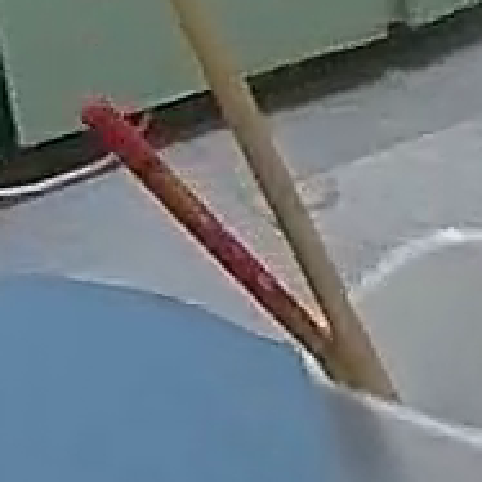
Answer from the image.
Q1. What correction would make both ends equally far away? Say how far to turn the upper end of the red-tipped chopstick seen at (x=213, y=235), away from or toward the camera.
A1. turn it away from the camera by 34°

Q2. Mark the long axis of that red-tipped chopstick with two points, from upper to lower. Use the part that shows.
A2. (x=87, y=101) and (x=343, y=367)

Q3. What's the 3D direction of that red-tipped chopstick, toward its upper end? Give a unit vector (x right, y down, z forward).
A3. [-0.58, -0.59, -0.56]

